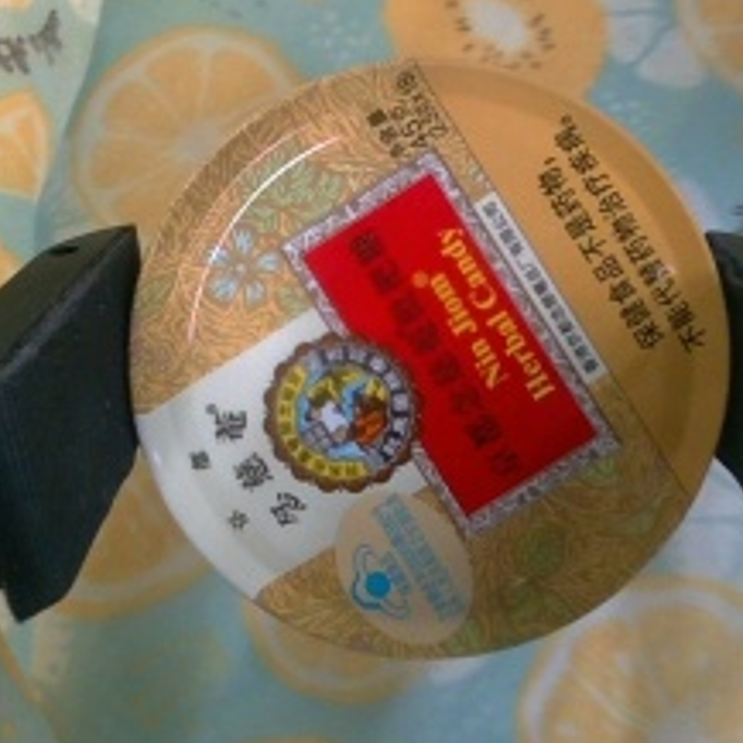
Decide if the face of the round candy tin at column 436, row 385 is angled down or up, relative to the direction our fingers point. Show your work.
Normal (right, down, forward): x=0.00, y=0.05, z=-1.00
Fingers: x=-0.01, y=-0.33, z=0.94
Result: up

